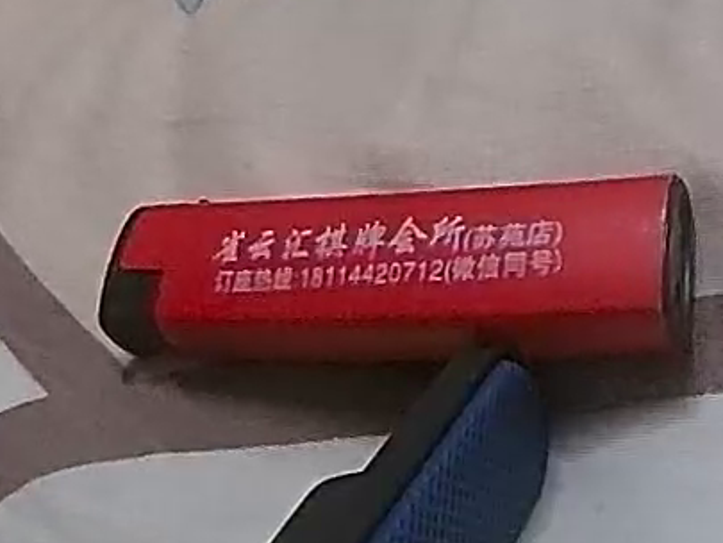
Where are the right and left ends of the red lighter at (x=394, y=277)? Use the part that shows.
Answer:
(x=695, y=261) and (x=98, y=281)
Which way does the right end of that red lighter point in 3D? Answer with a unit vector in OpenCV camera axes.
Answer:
x=0.84, y=-0.05, z=-0.54
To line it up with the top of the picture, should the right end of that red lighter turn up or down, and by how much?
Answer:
Turn it down by 2 degrees
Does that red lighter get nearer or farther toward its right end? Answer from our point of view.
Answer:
Nearer
